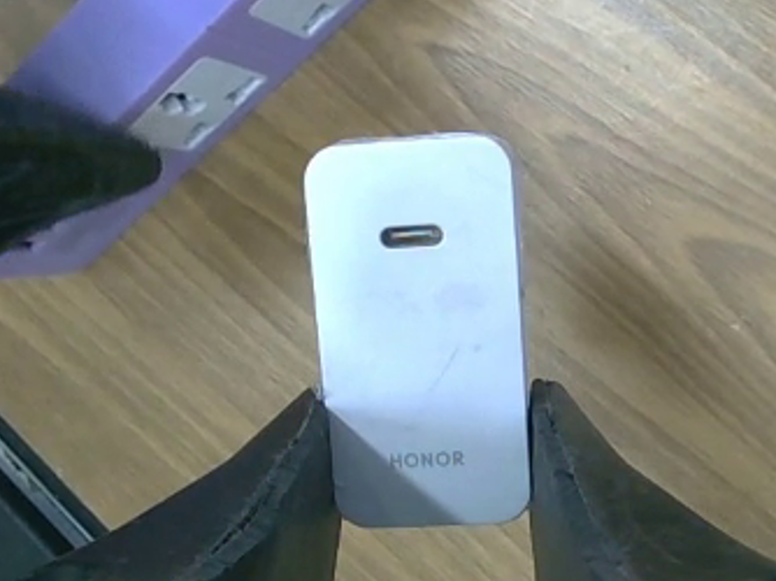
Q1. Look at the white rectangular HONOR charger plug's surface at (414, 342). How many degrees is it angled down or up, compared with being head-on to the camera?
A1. down by 12 deg

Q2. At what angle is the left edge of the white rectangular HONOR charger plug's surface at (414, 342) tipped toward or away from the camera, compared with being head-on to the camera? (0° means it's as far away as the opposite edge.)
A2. away by 4 deg

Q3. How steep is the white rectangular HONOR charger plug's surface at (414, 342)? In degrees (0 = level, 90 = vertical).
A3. 19 deg

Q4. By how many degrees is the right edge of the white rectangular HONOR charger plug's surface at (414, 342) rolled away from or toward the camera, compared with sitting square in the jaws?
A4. toward by 1 deg

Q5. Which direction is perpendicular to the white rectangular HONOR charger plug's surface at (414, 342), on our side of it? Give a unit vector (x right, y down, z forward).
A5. [-0.10, 0.14, -0.98]

